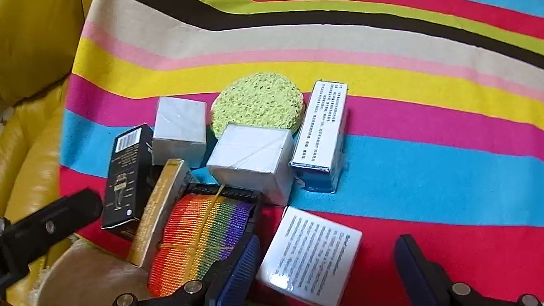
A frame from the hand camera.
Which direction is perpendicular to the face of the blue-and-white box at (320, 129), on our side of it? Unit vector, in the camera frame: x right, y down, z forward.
[-0.21, -0.52, -0.83]

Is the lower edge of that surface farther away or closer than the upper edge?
closer

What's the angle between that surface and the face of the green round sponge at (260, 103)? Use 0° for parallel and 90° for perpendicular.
1°

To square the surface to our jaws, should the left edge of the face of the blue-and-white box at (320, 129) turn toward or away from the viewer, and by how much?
turn it 1° toward the viewer

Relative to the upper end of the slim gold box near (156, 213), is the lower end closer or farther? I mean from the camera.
closer

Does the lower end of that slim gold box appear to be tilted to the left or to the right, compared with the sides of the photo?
left

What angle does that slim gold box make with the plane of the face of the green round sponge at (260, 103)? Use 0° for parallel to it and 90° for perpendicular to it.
8°

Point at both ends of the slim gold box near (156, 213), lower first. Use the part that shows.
(136, 269) and (181, 159)

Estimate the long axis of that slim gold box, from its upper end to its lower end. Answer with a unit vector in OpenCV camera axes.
[-0.26, 0.77, -0.58]

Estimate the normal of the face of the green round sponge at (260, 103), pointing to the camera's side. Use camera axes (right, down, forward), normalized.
[-0.22, -0.51, -0.83]

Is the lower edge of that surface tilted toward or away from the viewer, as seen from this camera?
toward

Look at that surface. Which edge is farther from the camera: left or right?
left

